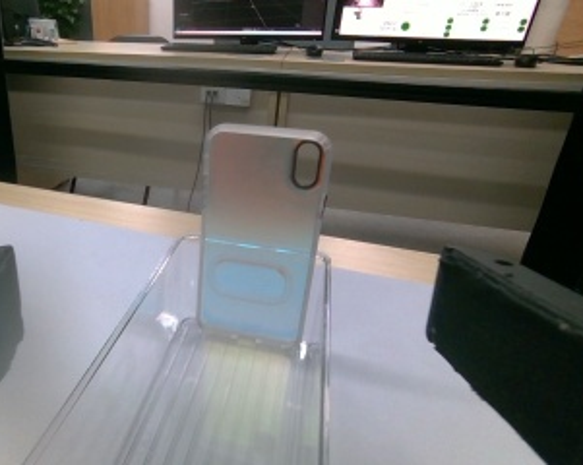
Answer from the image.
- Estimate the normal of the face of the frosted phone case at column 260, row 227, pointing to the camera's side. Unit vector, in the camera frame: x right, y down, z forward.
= x=-0.04, y=0.44, z=-0.90
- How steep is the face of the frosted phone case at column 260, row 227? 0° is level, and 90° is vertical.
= 86°.
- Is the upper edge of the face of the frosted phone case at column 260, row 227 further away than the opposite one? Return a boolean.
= False
